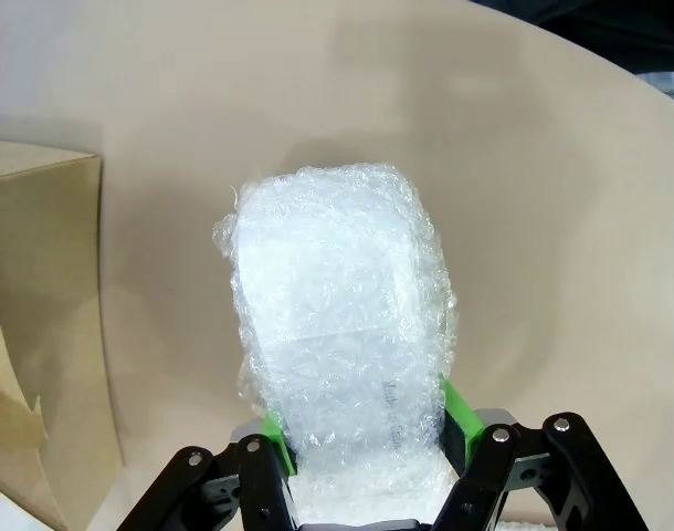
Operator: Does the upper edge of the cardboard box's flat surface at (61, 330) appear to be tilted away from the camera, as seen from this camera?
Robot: no
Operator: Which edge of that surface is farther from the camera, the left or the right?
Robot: the right edge
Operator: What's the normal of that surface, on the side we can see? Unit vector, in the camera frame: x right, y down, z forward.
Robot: x=0.97, y=0.23, z=-0.01
